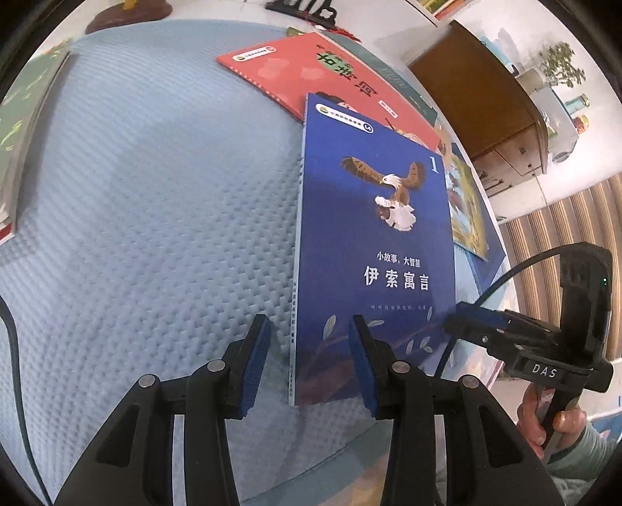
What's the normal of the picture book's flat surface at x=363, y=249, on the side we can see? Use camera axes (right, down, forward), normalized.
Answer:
x=0.43, y=-0.21, z=-0.88
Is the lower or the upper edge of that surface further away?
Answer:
the upper edge
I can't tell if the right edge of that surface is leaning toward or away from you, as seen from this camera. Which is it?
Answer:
away from me
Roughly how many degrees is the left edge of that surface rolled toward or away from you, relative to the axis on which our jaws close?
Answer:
24 degrees toward me
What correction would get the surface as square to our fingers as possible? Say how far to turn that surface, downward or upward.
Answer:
turn it 28 degrees downward
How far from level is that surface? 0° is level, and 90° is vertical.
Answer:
5 degrees
